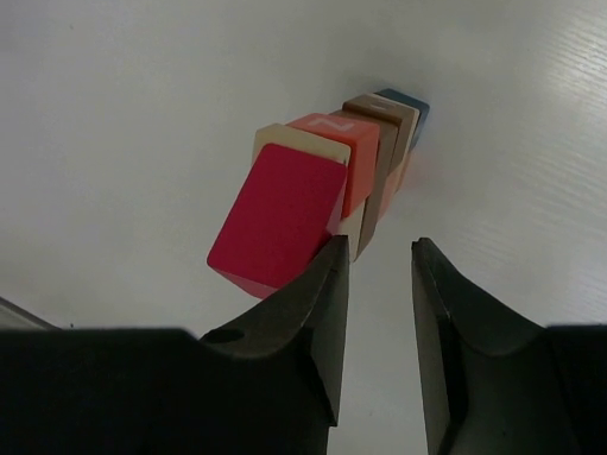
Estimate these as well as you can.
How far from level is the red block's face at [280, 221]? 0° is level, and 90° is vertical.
44 degrees

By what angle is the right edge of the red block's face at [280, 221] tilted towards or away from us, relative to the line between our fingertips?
0 degrees

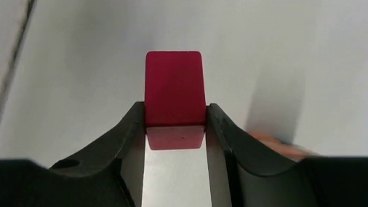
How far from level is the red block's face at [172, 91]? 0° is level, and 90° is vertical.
31 degrees

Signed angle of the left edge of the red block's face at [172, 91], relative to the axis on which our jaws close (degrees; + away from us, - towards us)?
-3

